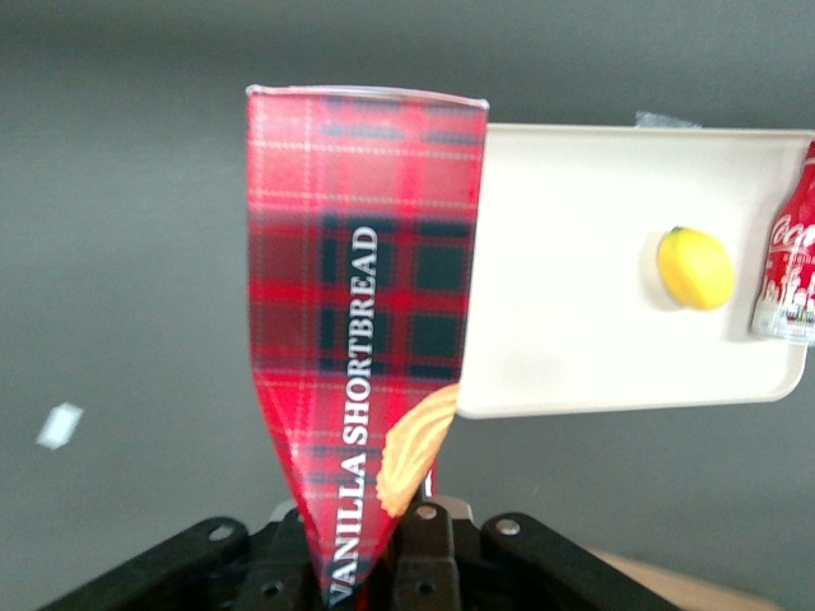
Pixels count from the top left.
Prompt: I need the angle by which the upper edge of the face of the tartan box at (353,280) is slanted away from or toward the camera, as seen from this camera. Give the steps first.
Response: Normal (right, down, forward): (0.07, 0.14, -0.99)
Result: 5° toward the camera

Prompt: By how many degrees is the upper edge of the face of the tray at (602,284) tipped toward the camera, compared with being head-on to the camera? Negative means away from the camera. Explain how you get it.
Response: Normal (right, down, forward): (0.13, 0.17, -0.98)
Result: 8

